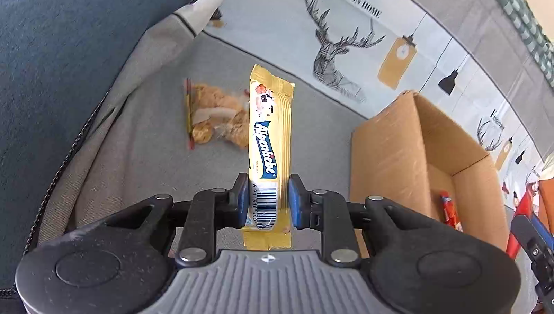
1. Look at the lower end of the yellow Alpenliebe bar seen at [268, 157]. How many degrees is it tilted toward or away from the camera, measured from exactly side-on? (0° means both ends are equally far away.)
toward the camera by 15 deg
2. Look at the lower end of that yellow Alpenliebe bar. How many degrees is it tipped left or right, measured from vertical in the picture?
left by 1 deg
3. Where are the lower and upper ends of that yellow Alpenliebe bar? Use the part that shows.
[267, 250] and [269, 64]
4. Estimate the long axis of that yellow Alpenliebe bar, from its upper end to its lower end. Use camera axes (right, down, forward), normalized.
(0.00, 0.97, -0.22)
